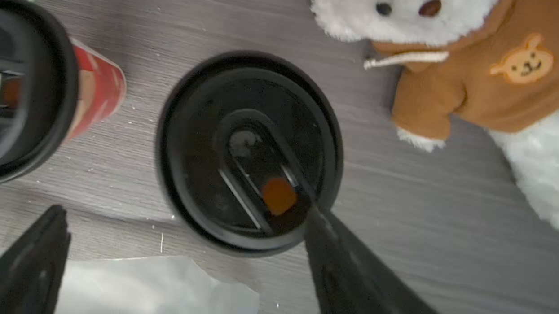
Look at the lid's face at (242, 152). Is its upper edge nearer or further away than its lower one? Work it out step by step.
Normal (right, down, forward): [0.26, 0.16, -0.95]
Result: nearer
